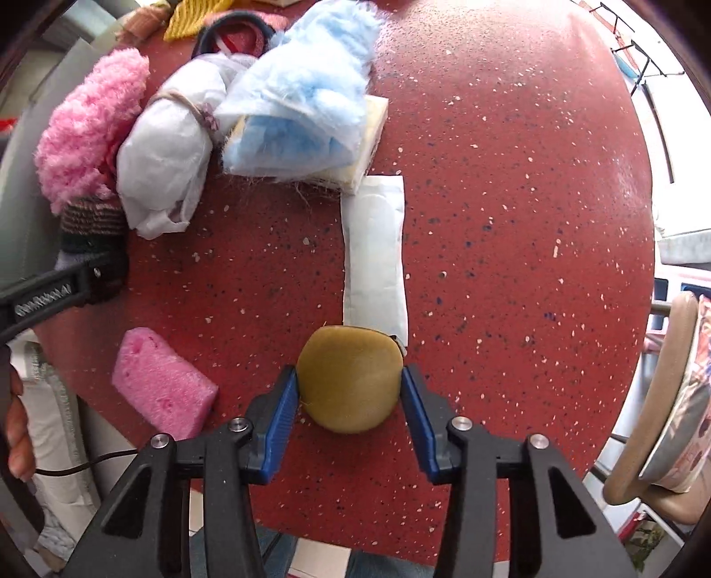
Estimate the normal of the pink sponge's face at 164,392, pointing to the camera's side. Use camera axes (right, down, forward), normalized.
(0.06, -0.09, -0.99)

